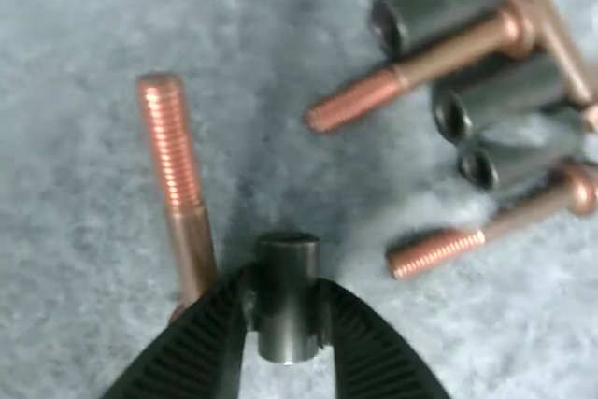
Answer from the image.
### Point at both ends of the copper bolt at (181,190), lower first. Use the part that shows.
(203,302) and (156,73)

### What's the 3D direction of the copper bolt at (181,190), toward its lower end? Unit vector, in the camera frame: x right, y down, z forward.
(0.10, 0.94, 0.31)

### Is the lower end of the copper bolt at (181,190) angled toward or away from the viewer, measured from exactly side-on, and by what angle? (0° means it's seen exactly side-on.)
Away by 16 deg.

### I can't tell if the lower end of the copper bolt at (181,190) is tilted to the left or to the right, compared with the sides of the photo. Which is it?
Right.

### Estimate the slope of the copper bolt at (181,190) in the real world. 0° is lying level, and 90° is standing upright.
9 deg.

